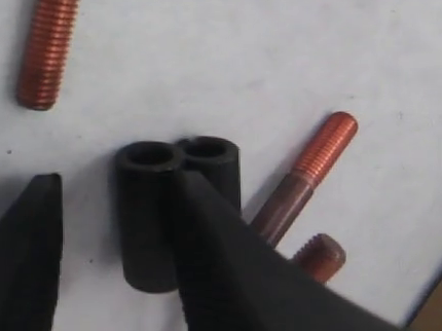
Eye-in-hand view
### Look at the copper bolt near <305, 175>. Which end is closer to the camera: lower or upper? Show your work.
Ends: upper <348, 113>; lower <262, 237>
Axis, lower to upper (right, down, forward): x=0.59, y=-0.76, z=0.29
Result: Lower.

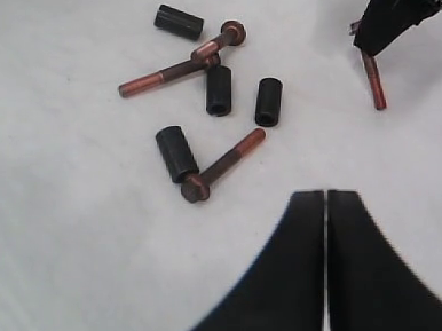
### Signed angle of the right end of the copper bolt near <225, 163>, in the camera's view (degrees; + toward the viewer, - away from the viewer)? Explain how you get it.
Ends: right <264, 130>; left <184, 197>
Axis, left to right (right, down, forward): x=0.63, y=-0.52, z=0.58
Result: -37

